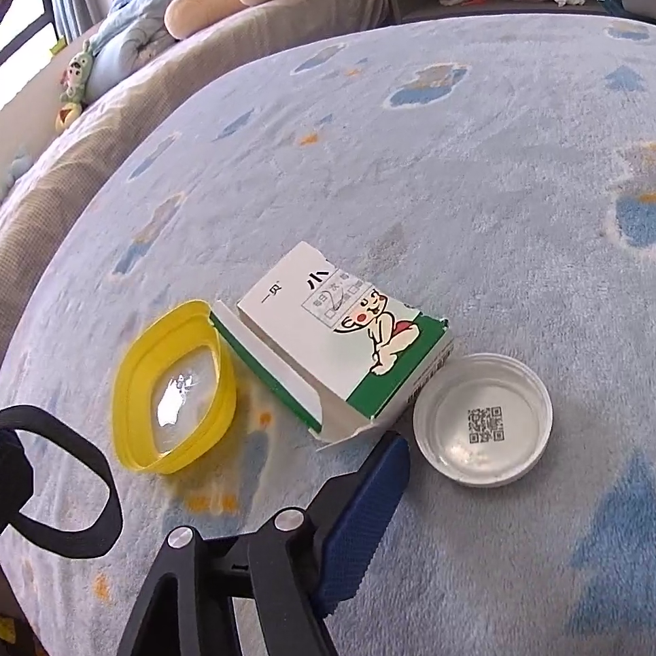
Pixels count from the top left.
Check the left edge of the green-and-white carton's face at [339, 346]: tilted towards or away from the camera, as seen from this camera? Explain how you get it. Normal (right, down, forward): x=-0.41, y=-0.58, z=-0.71
Result: Away.
